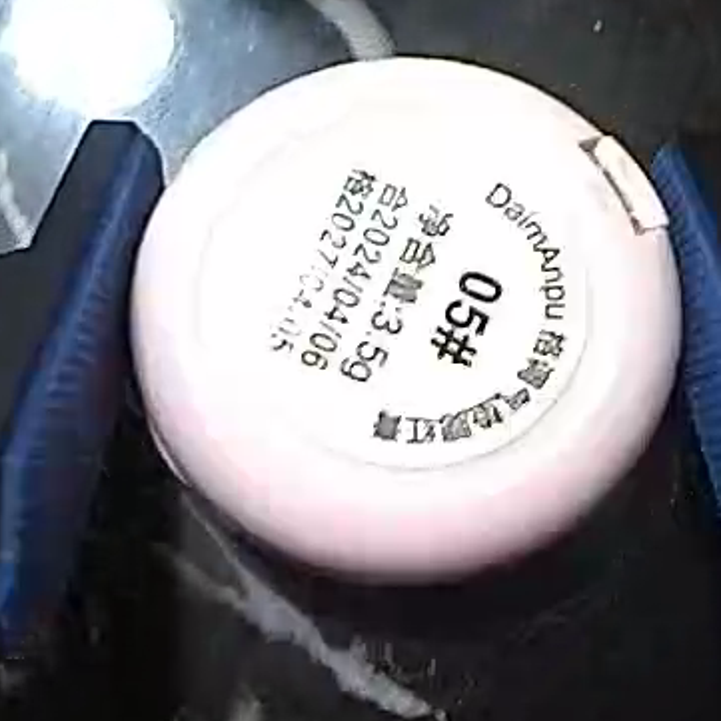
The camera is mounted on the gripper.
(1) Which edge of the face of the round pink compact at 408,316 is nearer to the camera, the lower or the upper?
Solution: lower
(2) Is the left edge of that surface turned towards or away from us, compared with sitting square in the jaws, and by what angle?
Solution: 0°
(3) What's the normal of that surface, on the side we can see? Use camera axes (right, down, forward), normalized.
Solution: x=-0.01, y=-0.21, z=-0.98
